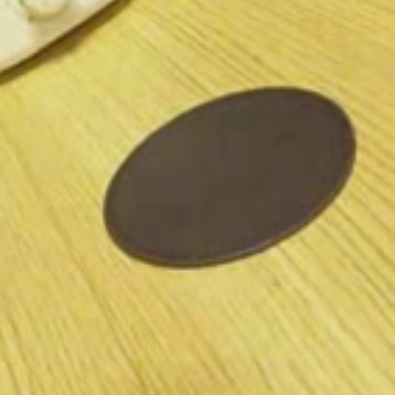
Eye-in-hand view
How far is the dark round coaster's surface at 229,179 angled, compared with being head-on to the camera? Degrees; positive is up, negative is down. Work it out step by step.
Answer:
Normal (right, down, forward): x=-0.24, y=-0.69, z=-0.68
Result: 46
